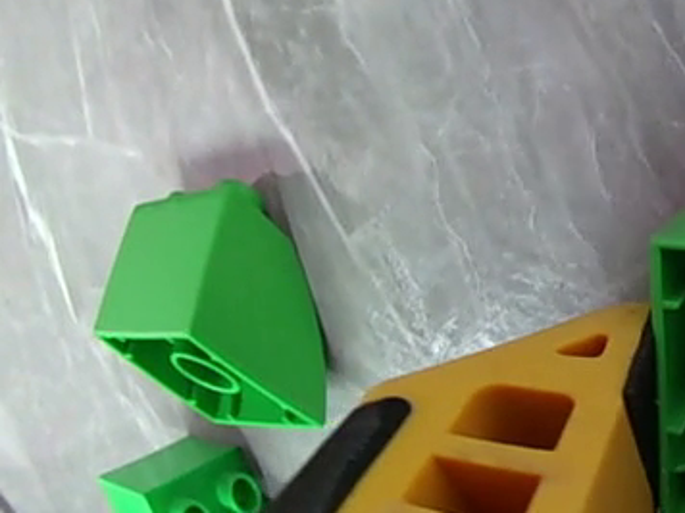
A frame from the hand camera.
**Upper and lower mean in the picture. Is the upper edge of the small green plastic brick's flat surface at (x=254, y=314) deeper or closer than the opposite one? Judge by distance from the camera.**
deeper

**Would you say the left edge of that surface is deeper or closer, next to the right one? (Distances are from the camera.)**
closer

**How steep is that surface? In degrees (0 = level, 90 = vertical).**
89 degrees

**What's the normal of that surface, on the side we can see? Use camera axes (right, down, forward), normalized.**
x=0.74, y=-0.20, z=-0.65

